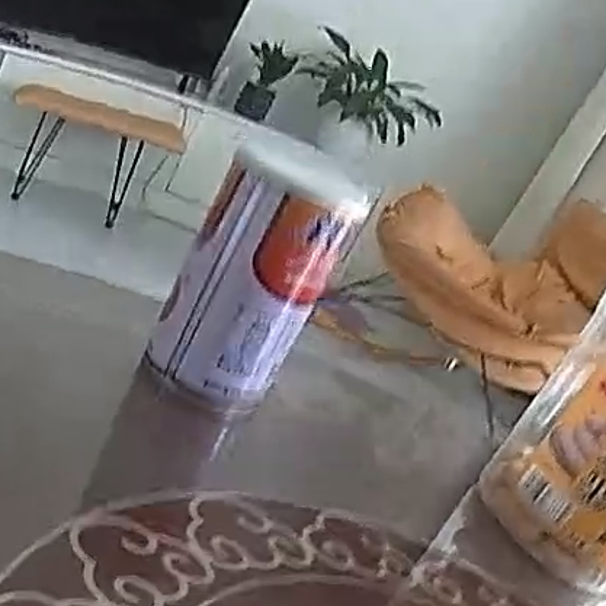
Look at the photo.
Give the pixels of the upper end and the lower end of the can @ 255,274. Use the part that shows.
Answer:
317,152 and 195,397
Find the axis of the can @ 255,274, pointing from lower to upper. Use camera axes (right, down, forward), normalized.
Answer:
(0.44, -0.87, -0.24)
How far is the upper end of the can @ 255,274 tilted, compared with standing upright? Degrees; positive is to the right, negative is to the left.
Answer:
-1
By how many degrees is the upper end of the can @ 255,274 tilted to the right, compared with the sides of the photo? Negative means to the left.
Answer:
26
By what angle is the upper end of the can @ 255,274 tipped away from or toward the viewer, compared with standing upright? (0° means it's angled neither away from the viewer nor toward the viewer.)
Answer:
1 degree away
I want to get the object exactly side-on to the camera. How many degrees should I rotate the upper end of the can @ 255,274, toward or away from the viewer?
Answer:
Turn it 14 degrees away from the viewer
